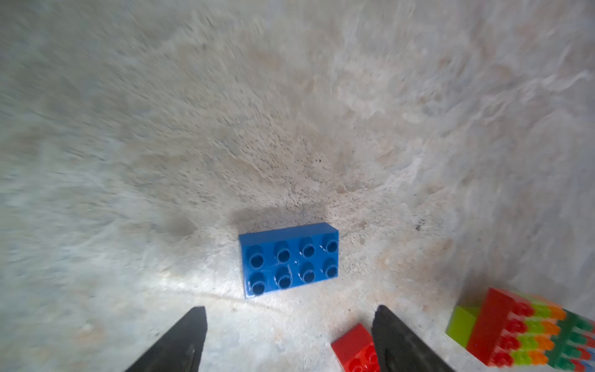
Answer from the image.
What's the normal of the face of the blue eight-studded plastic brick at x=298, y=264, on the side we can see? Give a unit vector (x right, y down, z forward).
(0.37, 0.05, -0.93)

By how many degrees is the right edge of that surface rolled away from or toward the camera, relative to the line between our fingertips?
20° away from the camera

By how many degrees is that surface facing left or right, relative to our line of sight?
24° right

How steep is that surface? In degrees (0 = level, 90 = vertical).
6°

